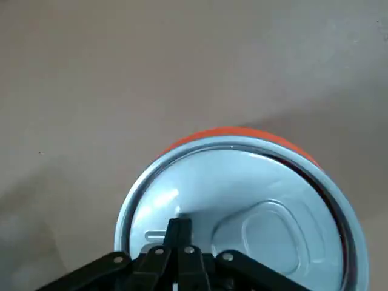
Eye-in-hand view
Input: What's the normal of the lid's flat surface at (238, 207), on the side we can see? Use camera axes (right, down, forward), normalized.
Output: [-0.19, 0.08, -0.98]
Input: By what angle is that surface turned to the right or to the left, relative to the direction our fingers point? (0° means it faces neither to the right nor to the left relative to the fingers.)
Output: to the left by 10°
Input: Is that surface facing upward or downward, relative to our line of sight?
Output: downward
